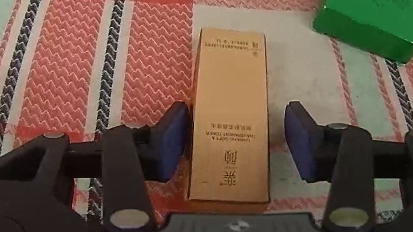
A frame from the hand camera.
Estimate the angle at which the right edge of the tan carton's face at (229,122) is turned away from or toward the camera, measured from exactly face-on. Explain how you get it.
Normal (right, down, forward): x=0.06, y=-0.41, z=-0.91
Result: Away by 7°.
